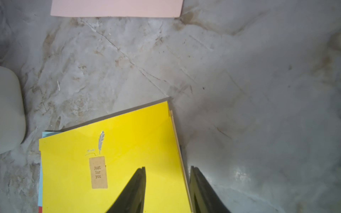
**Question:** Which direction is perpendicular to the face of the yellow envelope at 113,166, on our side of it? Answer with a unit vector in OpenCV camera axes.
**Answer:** [-0.28, -0.03, -0.96]

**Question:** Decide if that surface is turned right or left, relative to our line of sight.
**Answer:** Left

